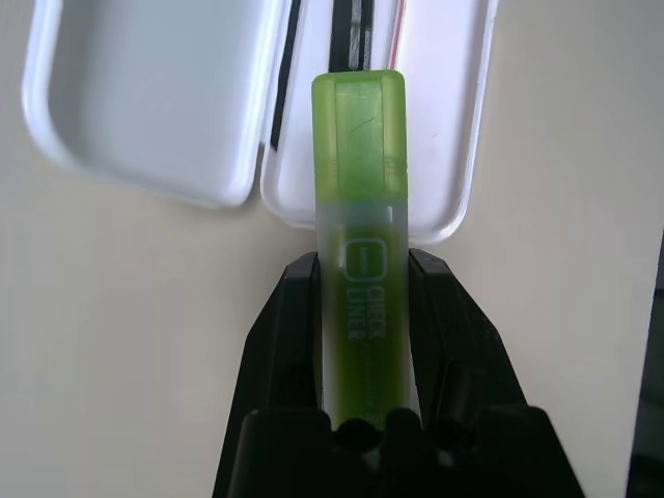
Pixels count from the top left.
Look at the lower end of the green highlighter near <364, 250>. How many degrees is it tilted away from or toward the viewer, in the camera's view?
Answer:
5 degrees away.
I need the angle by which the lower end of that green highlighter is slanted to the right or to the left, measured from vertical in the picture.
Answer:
3 degrees right.
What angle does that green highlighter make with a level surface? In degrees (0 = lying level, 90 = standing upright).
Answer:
9 degrees.
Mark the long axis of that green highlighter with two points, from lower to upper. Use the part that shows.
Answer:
<373, 428> and <356, 71>
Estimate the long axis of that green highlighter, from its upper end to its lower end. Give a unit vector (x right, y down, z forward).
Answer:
x=0.05, y=1.00, z=0.07
